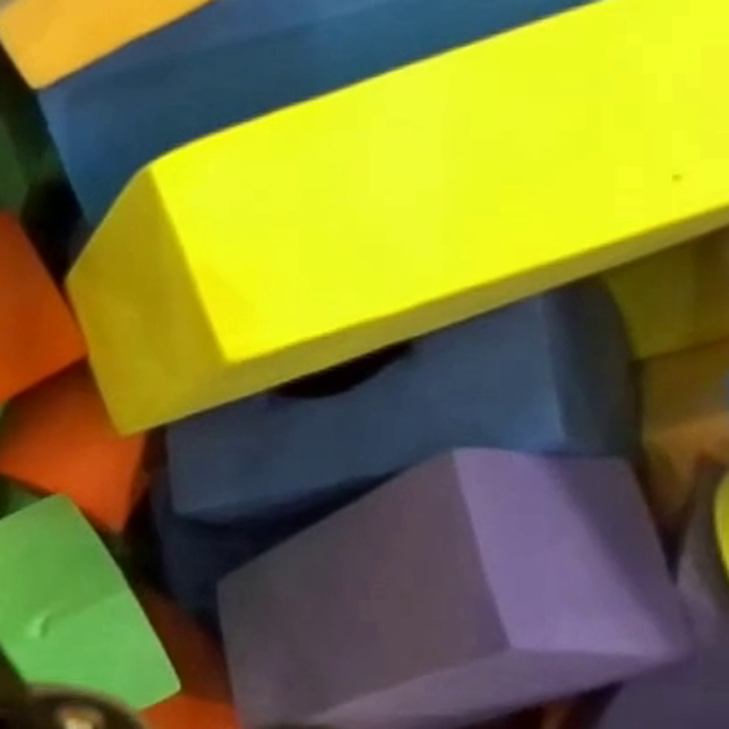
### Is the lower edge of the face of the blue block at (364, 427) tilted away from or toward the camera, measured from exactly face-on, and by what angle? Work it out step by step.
Normal (right, down, forward): (-0.43, -0.06, -0.90)
Result: 2 degrees toward the camera

